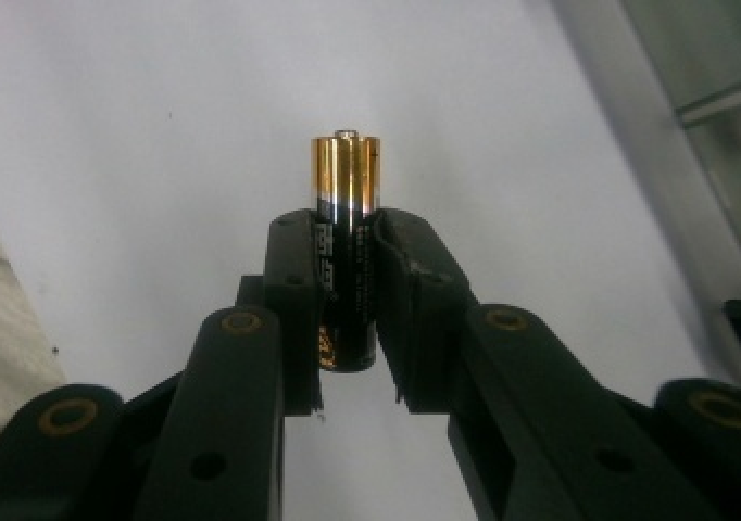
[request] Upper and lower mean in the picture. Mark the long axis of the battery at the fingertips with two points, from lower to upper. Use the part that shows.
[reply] (348, 370) and (348, 131)
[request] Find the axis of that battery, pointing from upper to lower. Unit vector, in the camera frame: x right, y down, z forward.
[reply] x=-0.02, y=0.94, z=0.35
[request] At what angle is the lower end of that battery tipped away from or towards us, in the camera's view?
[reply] away by 21 deg
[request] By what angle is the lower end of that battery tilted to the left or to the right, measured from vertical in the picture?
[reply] 0 deg
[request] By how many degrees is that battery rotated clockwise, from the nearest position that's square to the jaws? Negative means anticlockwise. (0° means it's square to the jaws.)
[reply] -2
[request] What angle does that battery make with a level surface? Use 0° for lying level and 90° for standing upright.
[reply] 16 deg
